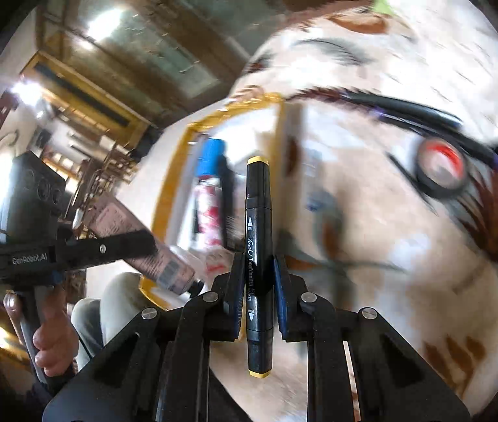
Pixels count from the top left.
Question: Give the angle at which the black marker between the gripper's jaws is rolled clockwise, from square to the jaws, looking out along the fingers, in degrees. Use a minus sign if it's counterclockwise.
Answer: -1

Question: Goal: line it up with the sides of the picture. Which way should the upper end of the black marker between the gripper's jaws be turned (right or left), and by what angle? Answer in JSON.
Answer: {"turn": "none", "degrees": 0}

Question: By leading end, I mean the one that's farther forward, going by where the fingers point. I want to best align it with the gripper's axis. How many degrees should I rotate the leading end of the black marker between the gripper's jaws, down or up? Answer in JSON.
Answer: {"turn": "down", "degrees": 59}

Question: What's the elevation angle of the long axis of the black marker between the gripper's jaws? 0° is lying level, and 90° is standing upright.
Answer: 6 deg

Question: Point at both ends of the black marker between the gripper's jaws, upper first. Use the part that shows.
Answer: (258, 156) and (260, 378)

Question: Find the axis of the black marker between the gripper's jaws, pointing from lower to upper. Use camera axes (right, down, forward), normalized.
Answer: x=0.00, y=-0.96, z=0.28

